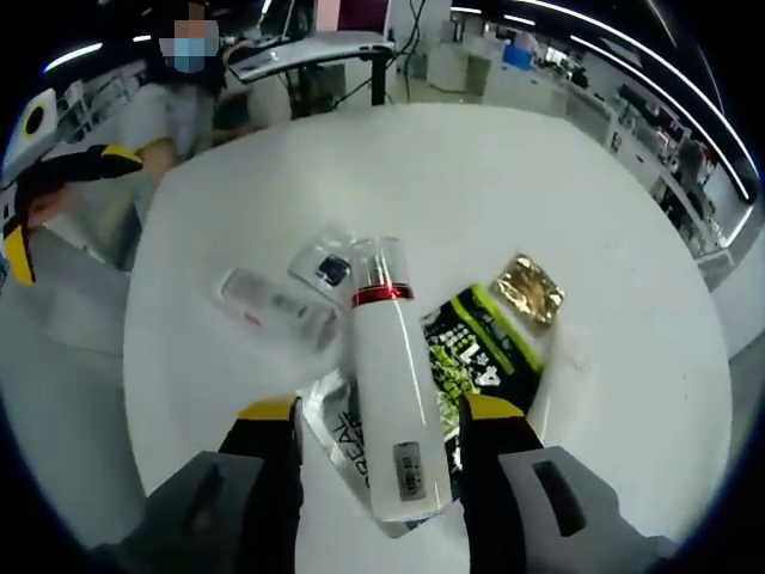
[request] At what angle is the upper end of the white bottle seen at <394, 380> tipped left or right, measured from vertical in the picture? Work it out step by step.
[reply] Ends: upper <374, 238>; lower <412, 519>
Result: 8° left
